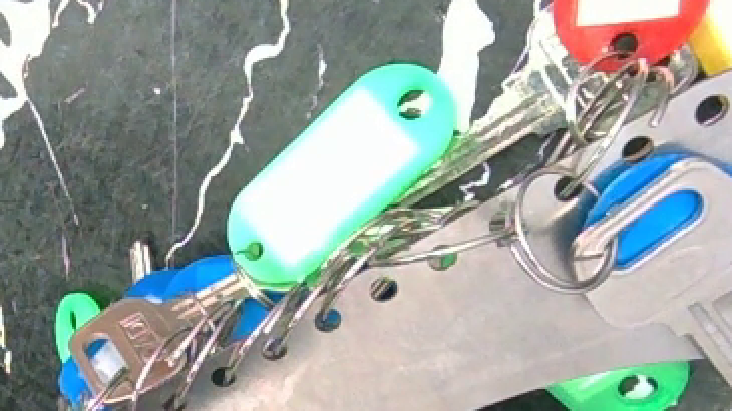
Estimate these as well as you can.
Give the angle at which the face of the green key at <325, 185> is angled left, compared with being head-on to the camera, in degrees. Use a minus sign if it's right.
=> 13
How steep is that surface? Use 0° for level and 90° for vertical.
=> 17°
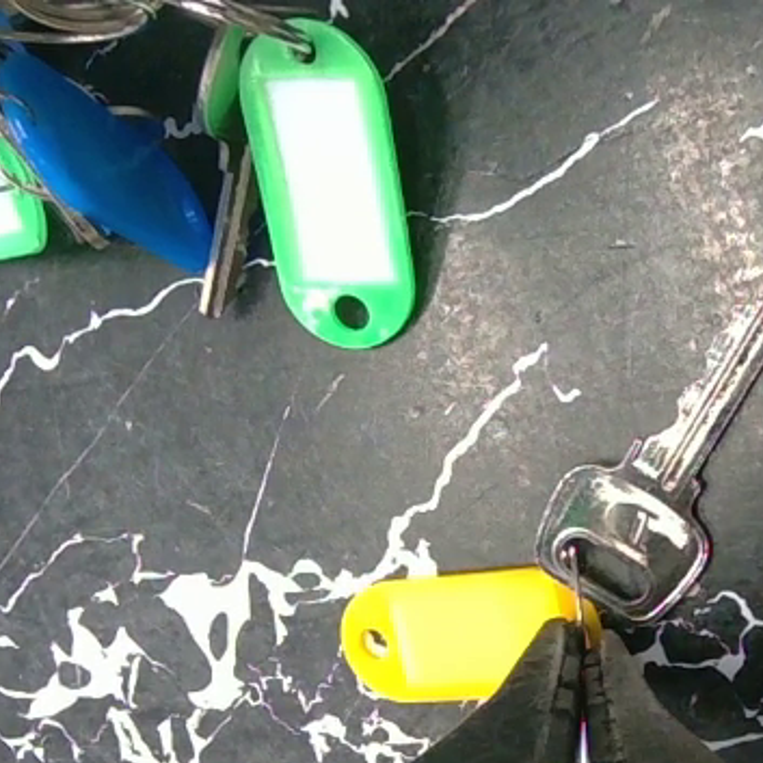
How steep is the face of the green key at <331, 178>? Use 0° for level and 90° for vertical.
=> 26°
